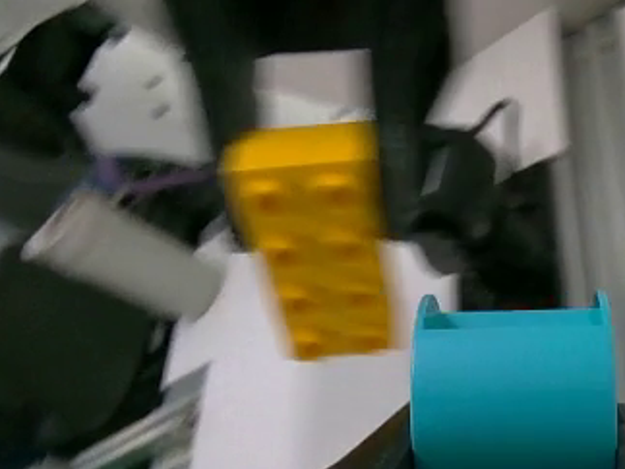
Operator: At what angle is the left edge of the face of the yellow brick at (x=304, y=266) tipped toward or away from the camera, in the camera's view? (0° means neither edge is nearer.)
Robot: Away by 10 degrees.
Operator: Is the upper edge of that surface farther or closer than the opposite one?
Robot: Closer.
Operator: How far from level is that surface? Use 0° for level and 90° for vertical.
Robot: 76 degrees.
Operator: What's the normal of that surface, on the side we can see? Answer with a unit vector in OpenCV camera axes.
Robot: (-0.14, 0.52, -0.84)
